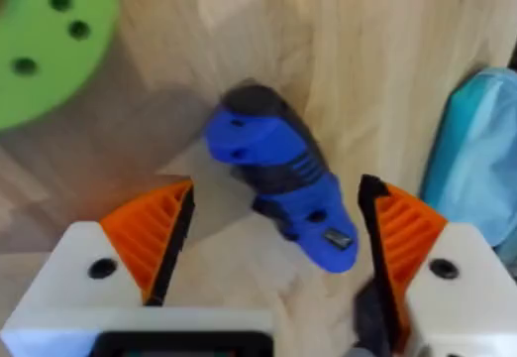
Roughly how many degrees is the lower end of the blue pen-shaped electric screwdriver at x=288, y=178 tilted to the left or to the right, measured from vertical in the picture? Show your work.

Ends: lower x=349, y=268; upper x=229, y=91
Result: 34° right.

